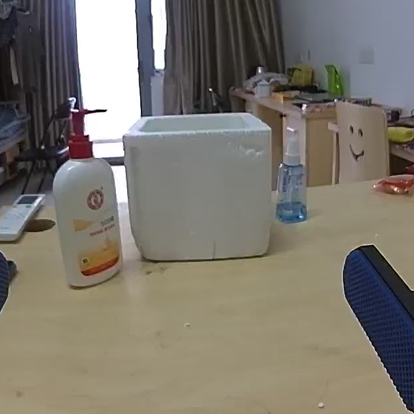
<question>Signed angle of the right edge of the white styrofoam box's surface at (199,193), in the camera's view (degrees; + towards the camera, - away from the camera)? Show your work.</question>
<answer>Normal (right, down, forward): x=0.06, y=0.34, z=-0.94
Result: -2</answer>
